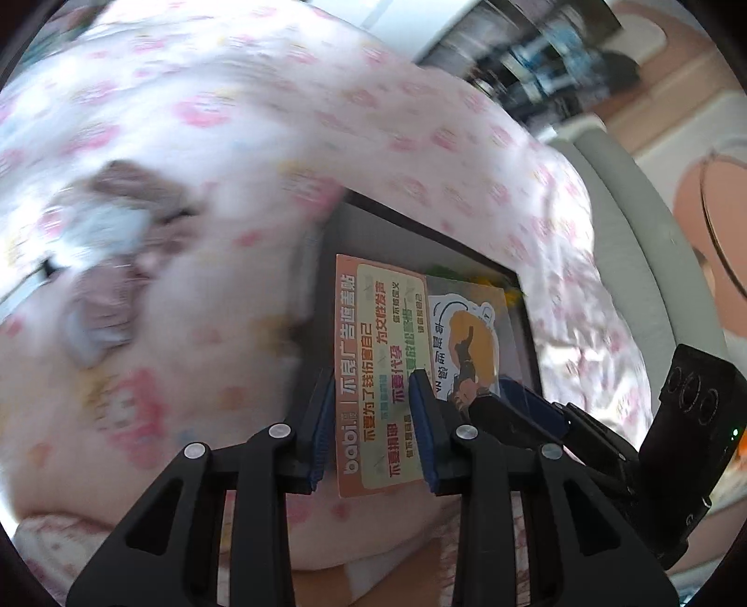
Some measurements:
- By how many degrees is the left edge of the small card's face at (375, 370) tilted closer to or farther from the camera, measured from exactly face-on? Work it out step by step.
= Normal (right, down, forward): [0.39, -0.33, -0.86]
Result: closer by 24 degrees
